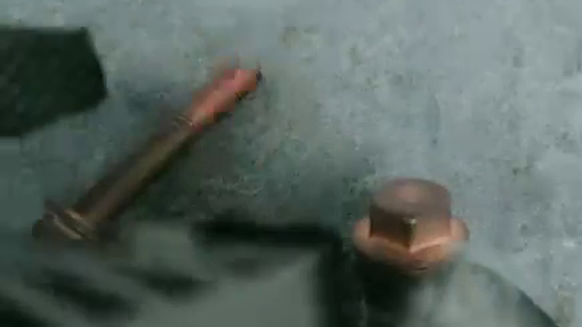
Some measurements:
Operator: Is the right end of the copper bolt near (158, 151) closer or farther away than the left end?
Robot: farther away
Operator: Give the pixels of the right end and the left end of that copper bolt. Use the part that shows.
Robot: (252, 64) and (53, 250)
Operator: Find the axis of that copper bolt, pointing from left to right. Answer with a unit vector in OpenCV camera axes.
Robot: (0.63, -0.71, 0.30)
